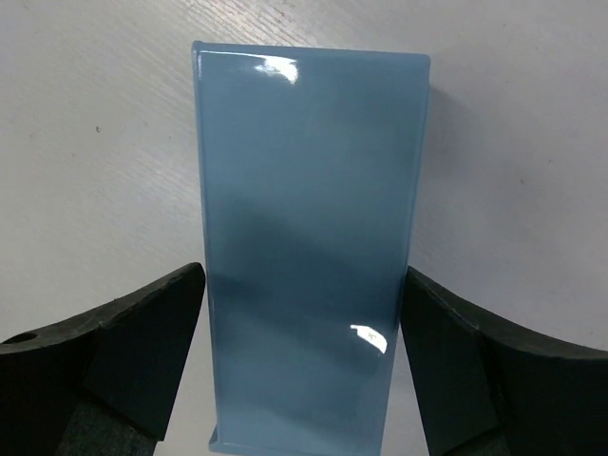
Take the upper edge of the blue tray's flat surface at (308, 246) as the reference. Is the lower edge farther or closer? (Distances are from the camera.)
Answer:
Farther.
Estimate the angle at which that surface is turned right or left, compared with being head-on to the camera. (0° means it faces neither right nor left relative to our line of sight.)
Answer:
Left by 5 degrees.
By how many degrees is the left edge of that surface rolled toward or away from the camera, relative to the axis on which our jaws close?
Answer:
Away from the camera by 4 degrees.
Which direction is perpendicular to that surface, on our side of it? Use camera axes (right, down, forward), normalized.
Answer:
(-0.10, 0.32, -0.94)
